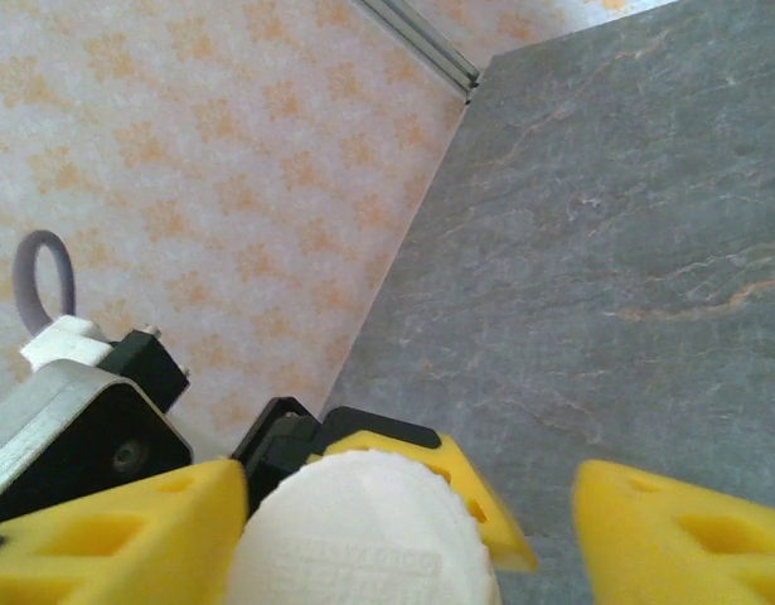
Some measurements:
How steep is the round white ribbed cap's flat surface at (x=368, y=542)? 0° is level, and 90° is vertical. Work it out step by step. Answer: Normal (right, down, forward): [-0.13, -0.62, -0.77]
Up: [-0.77, -0.37, -0.51]
Result: 43 degrees.
